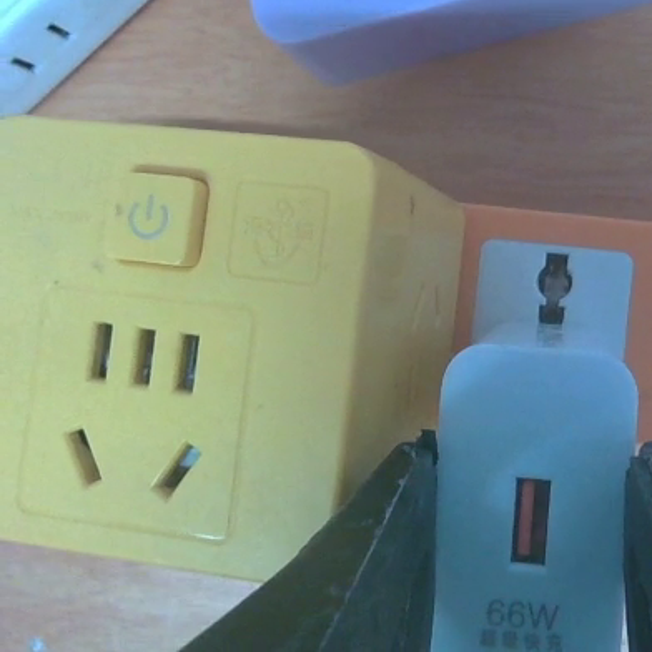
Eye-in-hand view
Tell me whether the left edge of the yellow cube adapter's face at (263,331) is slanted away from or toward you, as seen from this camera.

Away from me.

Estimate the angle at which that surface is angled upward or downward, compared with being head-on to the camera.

4 deg downward.

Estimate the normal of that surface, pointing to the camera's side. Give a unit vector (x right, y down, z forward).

[-0.37, 0.06, -0.93]

